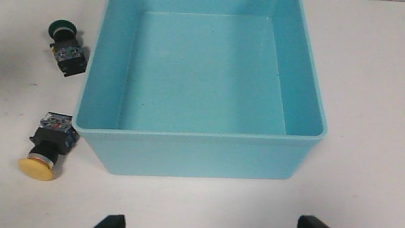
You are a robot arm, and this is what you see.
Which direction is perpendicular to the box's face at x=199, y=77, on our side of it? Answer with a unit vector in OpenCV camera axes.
x=0.02, y=-0.61, z=-0.80

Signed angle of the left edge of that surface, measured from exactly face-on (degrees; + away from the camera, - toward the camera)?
-1

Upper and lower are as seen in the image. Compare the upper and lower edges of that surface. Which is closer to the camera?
the lower edge

